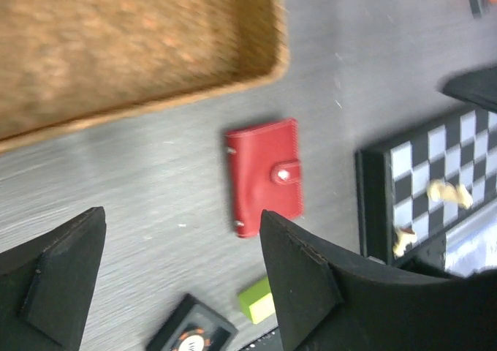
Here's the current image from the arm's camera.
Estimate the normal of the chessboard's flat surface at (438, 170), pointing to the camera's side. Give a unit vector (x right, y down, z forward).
[0.59, 0.17, -0.79]
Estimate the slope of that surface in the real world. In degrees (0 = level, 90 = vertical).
0 deg.
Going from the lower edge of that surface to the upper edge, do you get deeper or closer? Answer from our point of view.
Closer.
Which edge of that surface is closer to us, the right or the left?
Left.
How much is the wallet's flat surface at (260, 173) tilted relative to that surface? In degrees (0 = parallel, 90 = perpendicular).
1 deg.
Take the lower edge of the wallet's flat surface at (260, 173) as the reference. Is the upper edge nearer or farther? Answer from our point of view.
Nearer.
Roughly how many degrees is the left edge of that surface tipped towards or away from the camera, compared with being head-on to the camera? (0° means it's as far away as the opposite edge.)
38 deg towards.
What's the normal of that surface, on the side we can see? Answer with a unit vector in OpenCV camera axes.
[0.58, 0.17, -0.80]
